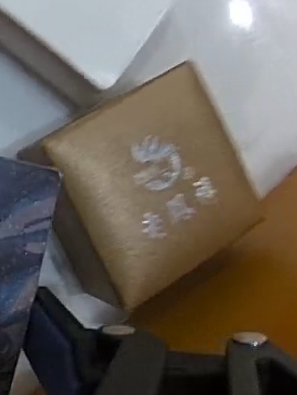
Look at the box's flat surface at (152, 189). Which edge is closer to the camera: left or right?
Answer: The left edge.
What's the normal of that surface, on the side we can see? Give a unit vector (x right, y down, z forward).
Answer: (0.38, -0.06, -0.92)
